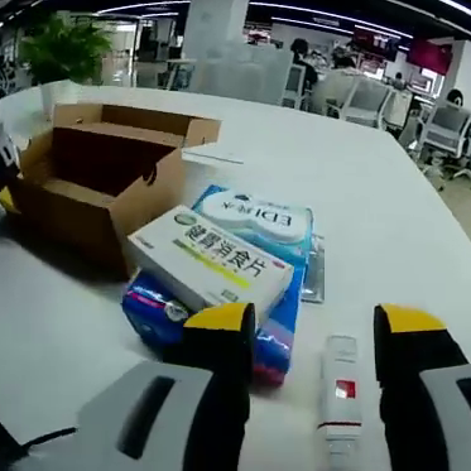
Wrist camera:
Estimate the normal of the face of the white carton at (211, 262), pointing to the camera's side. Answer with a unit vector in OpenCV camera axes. (0.03, -0.75, -0.66)
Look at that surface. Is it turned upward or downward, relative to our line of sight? upward
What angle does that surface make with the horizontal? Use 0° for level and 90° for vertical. 2 degrees
